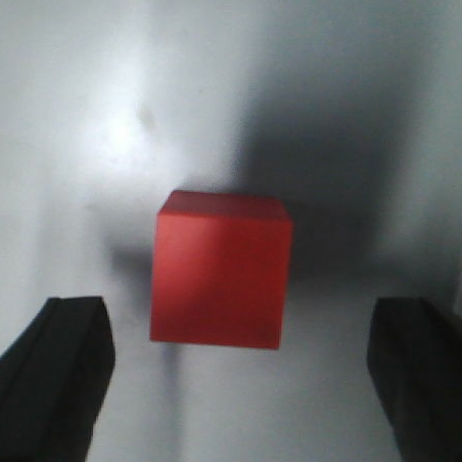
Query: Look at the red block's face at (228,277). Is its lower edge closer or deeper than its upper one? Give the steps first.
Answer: Normal (right, down, forward): (-0.03, 0.19, -0.98)
Result: Deeper
